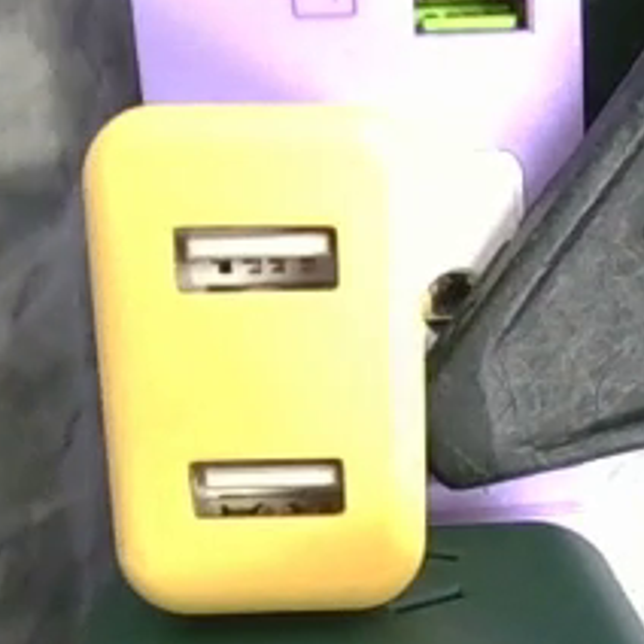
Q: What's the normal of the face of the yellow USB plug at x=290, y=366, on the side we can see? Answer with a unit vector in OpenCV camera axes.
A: x=0.05, y=0.09, z=-0.99
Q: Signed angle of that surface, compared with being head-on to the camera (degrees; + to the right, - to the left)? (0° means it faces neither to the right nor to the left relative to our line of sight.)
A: 1
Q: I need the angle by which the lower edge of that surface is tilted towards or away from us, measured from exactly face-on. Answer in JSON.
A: {"direction": "away", "degrees": 7}
